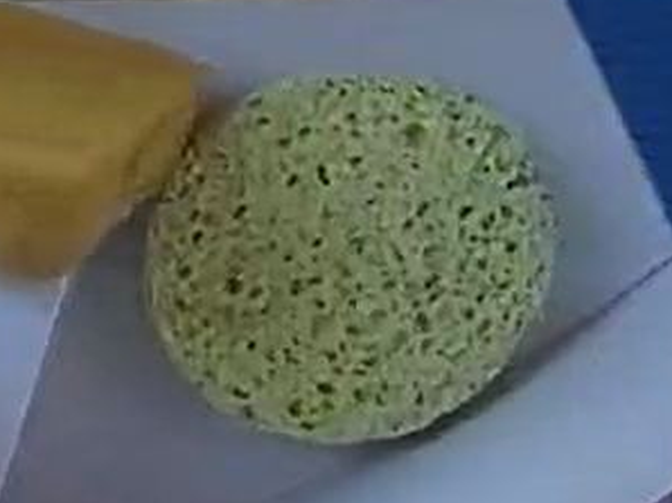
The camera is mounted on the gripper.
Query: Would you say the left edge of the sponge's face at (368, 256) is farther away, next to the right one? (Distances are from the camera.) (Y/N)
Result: N
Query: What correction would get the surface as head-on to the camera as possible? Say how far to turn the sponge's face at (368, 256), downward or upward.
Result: Turn it up by 5°.
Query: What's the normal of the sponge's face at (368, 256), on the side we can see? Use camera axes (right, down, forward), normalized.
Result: x=0.12, y=0.08, z=-0.99
